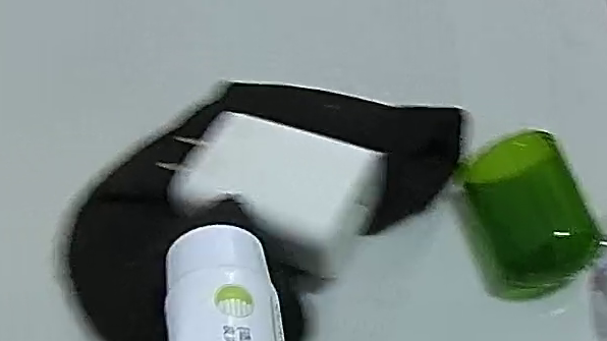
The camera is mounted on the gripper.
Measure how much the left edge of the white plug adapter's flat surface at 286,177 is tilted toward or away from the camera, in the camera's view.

away by 8 deg

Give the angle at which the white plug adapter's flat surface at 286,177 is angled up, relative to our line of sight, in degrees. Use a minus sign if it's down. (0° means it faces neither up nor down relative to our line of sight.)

42

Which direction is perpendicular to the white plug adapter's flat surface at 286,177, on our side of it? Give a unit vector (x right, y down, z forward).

[-0.09, -0.67, -0.74]

